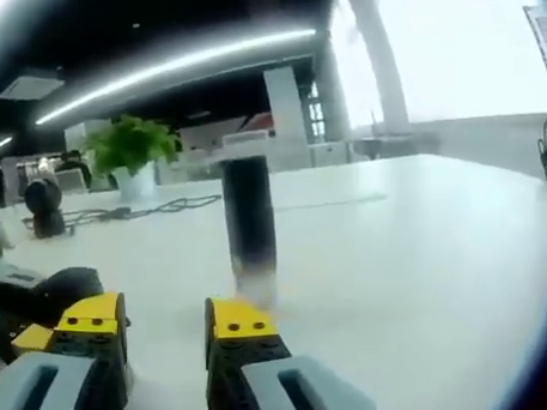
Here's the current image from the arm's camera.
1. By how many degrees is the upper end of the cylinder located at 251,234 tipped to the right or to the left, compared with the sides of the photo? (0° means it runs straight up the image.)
7° left
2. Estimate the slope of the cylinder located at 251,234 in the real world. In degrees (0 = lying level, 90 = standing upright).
88°
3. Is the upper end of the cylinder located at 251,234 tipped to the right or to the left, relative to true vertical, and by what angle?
2° left
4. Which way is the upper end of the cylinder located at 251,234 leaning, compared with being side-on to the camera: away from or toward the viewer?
toward
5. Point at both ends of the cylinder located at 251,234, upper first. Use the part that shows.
239,158 and 259,310
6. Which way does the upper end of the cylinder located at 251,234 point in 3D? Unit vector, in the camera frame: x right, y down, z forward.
[-0.14, -0.96, -0.24]
